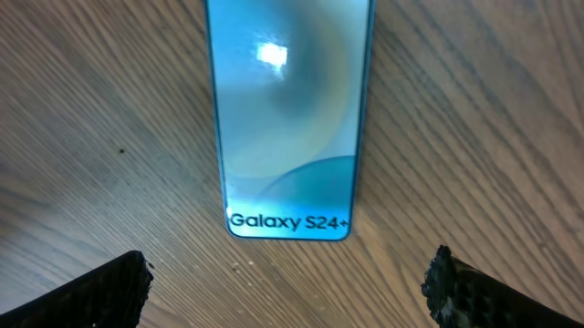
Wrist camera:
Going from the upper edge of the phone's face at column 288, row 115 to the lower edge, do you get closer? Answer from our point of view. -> no
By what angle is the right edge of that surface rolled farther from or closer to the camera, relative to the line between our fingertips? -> 3° closer to the camera
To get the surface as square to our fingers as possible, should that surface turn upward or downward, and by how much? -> turn it 3° downward
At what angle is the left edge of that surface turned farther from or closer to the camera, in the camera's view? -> 4° farther from the camera
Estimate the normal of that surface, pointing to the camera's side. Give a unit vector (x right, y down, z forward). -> (-0.06, 0.40, -0.92)
